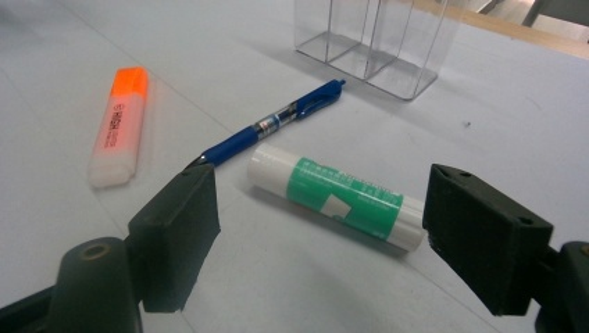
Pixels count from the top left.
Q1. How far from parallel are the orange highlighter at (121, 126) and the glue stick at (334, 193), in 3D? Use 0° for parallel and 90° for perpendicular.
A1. 50 deg

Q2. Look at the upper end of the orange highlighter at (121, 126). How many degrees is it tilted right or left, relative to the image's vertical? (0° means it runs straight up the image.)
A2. right by 13 deg

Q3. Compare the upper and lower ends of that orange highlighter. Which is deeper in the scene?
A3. upper

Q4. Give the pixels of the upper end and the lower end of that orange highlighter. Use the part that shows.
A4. (136, 65) and (106, 188)

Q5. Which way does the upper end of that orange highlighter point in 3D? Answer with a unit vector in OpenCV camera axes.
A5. (-0.22, -0.74, 0.64)

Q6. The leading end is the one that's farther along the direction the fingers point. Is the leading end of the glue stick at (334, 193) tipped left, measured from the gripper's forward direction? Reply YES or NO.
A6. YES

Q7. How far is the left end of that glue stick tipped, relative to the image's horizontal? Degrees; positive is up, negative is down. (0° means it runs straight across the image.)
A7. 23

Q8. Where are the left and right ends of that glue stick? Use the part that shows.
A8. (251, 158) and (425, 232)

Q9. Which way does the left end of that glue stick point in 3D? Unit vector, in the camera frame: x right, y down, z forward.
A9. (-0.89, -0.37, 0.27)

